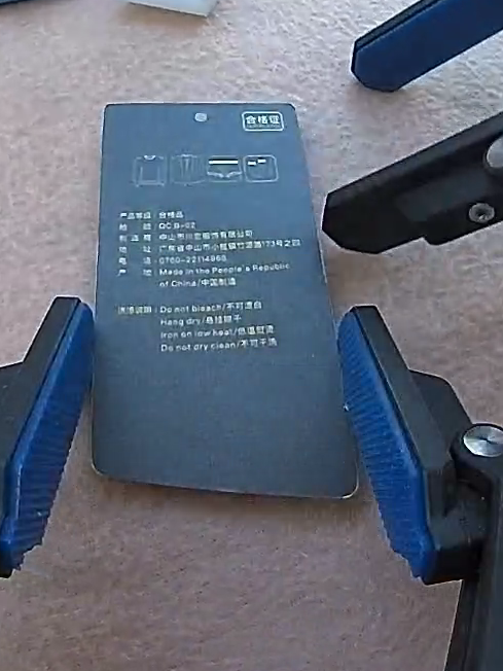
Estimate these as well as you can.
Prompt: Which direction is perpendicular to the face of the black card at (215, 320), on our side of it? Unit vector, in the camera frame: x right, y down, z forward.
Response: x=0.08, y=-0.35, z=-0.93

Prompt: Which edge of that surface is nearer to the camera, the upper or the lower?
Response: The lower edge.

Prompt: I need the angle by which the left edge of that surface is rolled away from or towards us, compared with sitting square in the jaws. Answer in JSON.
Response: {"direction": "towards", "degrees": 1}

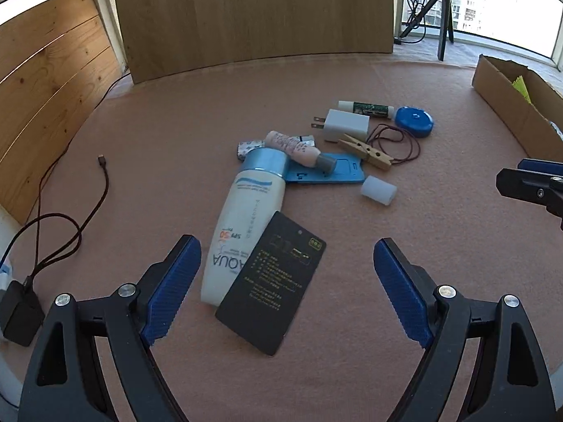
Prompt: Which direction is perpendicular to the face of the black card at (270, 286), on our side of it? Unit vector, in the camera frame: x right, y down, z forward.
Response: x=0.33, y=-0.32, z=-0.89

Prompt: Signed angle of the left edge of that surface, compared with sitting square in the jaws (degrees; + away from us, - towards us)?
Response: -20

